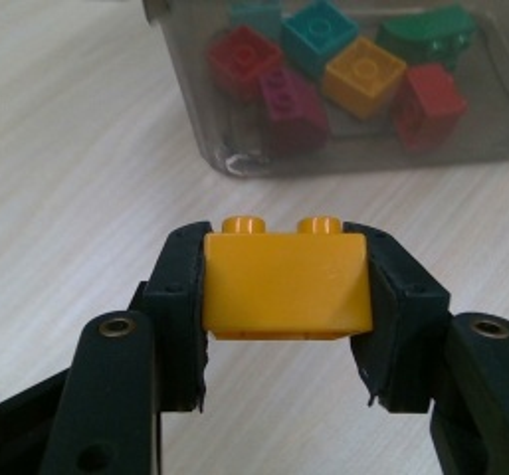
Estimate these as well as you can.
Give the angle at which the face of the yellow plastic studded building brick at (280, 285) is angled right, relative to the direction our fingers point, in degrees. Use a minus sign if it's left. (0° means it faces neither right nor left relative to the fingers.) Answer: -4
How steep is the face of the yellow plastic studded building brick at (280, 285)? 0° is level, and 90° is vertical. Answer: 9 degrees.
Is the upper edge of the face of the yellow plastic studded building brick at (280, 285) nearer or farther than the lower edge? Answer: Farther.
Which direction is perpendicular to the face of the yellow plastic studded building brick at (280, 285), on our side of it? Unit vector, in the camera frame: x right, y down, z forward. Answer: [-0.02, -0.28, -0.96]
